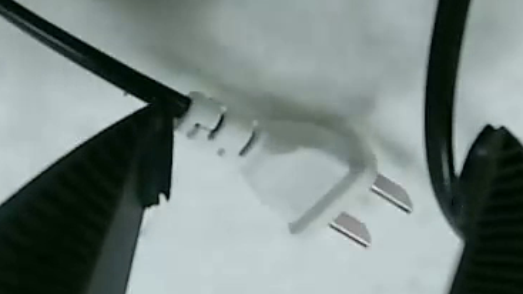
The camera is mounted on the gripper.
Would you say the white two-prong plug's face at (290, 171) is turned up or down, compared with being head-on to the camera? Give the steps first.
Normal (right, down, forward): (0.11, 0.62, -0.78)
Result: down
